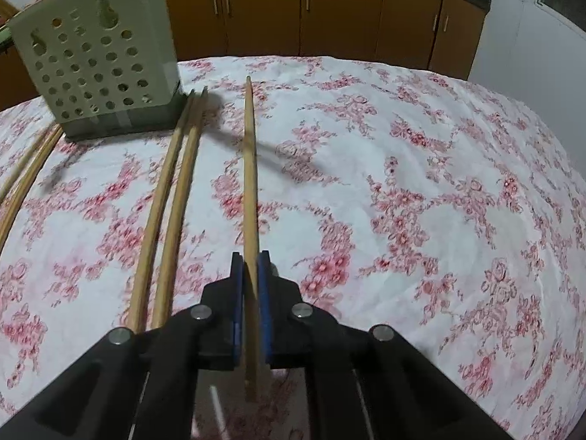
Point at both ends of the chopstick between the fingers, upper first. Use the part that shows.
(249, 76) and (252, 401)
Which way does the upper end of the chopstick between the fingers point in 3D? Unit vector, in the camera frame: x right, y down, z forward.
(-0.10, -0.83, 0.54)
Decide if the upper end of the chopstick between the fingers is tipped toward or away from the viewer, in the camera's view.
away
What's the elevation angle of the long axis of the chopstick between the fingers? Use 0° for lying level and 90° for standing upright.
0 deg
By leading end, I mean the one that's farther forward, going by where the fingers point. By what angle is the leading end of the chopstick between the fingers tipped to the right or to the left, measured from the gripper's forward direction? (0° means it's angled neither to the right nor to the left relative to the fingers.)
0 deg
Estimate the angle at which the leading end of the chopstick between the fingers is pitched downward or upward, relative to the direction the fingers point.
up by 36 deg
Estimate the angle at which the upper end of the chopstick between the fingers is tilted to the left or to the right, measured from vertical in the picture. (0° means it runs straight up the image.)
0 deg
